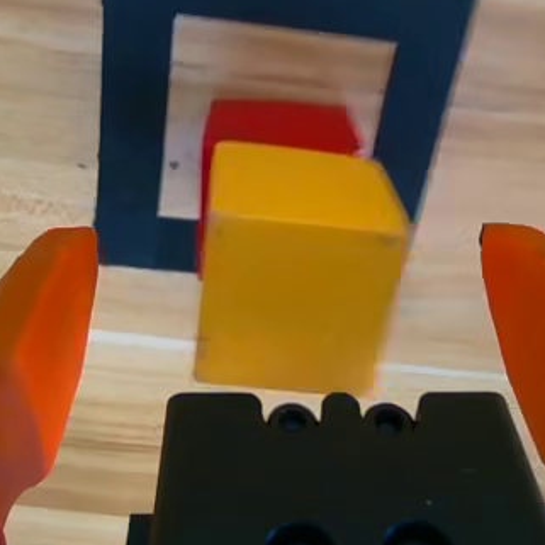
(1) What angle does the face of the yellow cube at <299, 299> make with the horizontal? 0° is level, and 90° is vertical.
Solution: 1°.
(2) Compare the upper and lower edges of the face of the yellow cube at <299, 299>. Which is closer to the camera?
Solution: Upper.
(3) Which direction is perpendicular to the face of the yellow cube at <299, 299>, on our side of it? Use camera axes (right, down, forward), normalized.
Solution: x=0.02, y=0.50, z=-0.87
